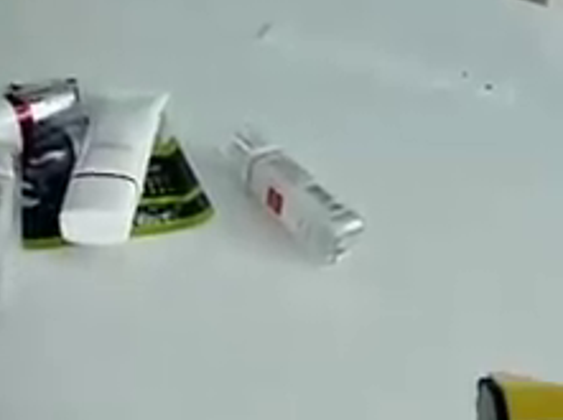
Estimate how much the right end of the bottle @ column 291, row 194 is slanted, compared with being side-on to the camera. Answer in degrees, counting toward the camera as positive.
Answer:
36
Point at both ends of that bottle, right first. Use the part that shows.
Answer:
column 348, row 250 and column 233, row 138
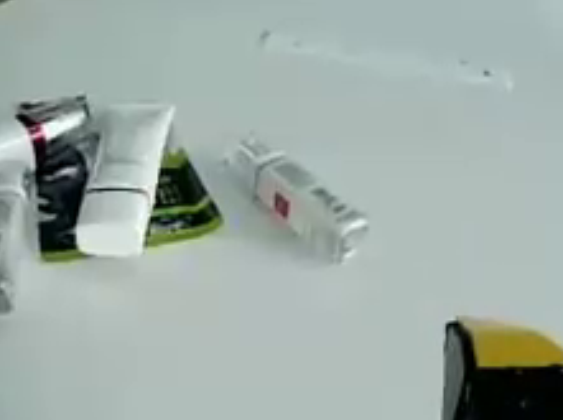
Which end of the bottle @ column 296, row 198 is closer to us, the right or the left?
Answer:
Right
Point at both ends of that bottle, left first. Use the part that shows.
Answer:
column 236, row 148 and column 356, row 248
